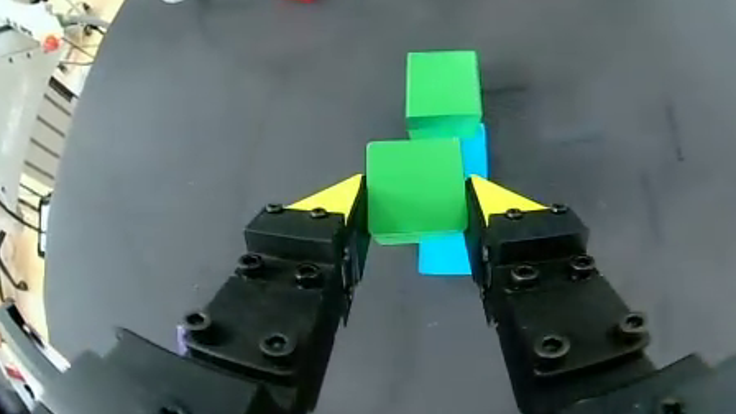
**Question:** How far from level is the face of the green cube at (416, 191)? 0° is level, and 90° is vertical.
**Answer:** 2°

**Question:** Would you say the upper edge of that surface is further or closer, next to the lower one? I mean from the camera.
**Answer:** further

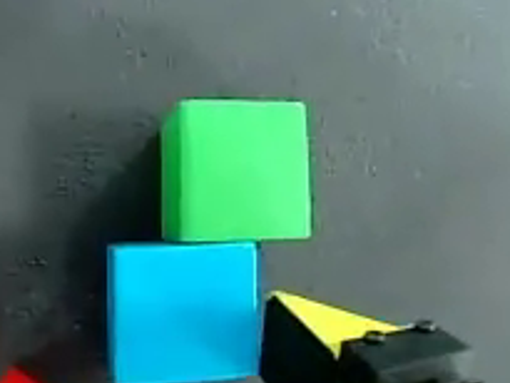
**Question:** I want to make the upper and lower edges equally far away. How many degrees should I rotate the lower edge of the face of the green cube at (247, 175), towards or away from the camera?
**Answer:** turn it 7° away from the camera

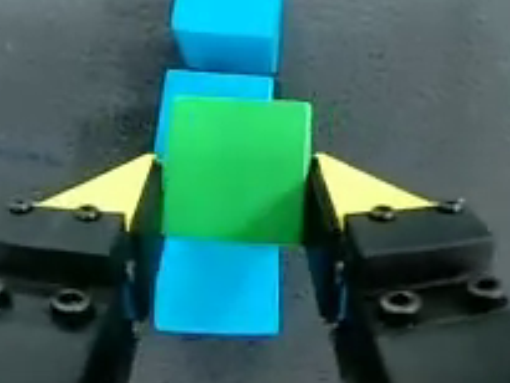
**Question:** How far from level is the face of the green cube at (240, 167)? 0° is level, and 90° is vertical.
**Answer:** 6°

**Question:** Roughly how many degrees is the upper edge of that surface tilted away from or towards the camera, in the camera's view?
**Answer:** 6° away

